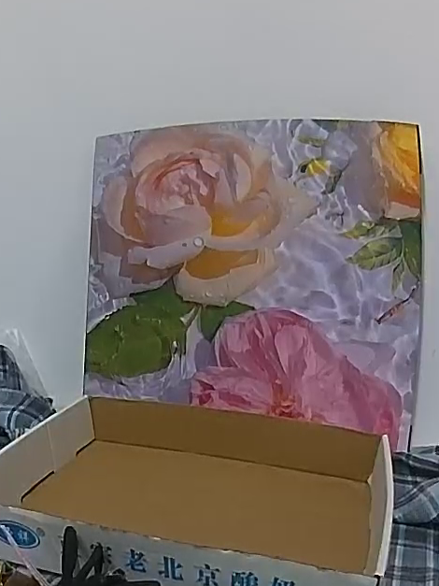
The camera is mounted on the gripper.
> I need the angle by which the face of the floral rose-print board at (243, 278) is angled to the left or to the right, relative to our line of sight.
17° to the left
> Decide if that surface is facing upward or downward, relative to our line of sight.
upward
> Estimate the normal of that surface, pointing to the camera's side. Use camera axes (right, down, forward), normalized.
[-0.33, -0.16, -0.93]
